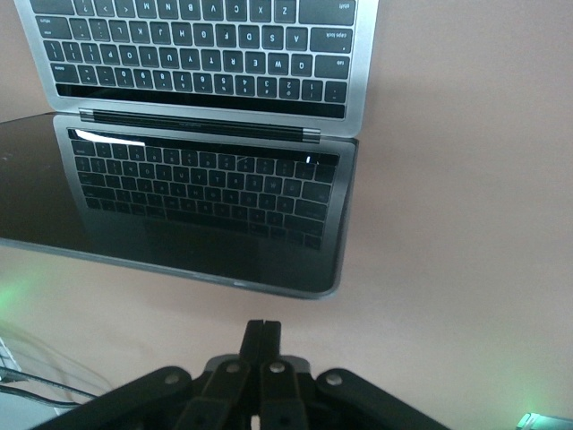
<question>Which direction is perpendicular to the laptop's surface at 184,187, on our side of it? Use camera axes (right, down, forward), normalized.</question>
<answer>(0.03, -0.88, -0.47)</answer>
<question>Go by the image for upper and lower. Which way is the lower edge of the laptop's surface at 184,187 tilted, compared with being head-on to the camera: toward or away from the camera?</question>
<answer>toward</answer>
